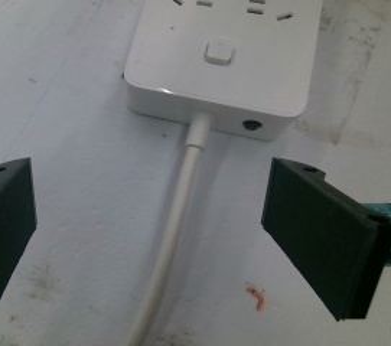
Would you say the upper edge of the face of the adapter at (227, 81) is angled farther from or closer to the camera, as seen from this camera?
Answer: farther
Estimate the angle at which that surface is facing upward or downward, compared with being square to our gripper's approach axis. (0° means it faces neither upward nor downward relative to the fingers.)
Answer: up by 32°
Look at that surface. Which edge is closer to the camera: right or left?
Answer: left
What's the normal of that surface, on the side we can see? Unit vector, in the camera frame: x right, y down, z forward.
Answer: x=0.13, y=-0.25, z=-0.96
